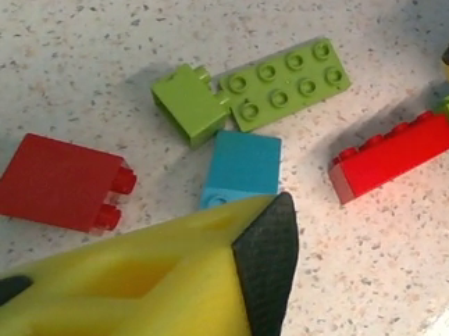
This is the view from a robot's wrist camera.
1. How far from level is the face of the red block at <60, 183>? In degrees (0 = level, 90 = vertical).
0 degrees
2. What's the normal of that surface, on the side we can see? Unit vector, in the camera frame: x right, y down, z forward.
[0.02, -0.15, -0.99]
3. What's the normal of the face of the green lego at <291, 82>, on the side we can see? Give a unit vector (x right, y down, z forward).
[0.01, -0.16, -0.99]
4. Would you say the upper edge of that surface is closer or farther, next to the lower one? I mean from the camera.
farther
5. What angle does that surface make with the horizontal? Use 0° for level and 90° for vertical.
1 degree
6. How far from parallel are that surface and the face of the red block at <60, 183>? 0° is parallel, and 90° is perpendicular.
0 degrees
